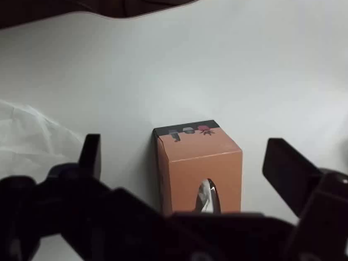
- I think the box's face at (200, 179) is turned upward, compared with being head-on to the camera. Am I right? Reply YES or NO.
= NO
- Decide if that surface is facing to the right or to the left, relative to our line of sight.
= right
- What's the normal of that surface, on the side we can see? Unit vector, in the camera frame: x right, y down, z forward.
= (0.22, 0.42, -0.88)
